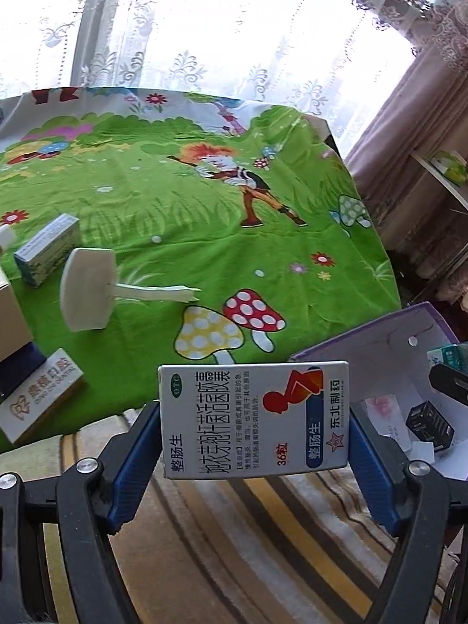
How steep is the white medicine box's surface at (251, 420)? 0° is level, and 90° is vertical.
24 degrees

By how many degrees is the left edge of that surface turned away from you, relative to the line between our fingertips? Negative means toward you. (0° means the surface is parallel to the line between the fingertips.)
-7

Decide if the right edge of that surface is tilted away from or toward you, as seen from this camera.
away from me

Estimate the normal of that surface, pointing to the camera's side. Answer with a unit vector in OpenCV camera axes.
x=0.09, y=-0.25, z=-0.96

